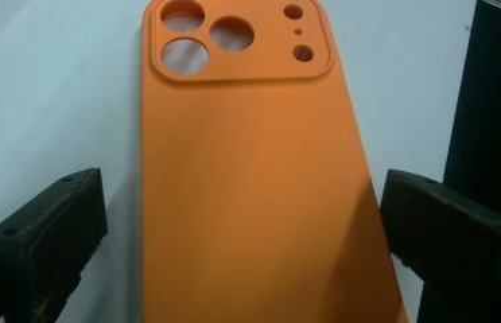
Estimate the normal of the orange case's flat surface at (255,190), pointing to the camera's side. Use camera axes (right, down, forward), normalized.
(0.17, -0.31, -0.94)
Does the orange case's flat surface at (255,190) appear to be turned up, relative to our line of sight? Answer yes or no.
yes
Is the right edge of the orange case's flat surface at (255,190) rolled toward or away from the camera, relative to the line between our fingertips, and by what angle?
3 degrees away from the camera
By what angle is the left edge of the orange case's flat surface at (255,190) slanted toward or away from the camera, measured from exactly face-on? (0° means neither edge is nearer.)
11 degrees toward the camera
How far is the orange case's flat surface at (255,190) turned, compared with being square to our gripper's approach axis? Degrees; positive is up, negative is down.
35
